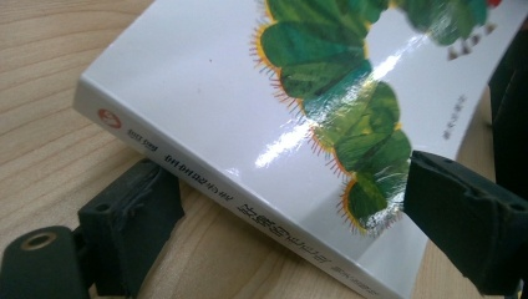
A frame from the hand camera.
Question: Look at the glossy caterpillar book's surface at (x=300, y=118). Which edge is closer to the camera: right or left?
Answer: Left

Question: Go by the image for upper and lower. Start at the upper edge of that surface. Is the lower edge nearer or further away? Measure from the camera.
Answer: Nearer

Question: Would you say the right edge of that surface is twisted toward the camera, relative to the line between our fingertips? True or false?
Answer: False

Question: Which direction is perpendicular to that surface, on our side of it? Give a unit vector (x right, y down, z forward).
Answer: x=0.40, y=-0.17, z=-0.90

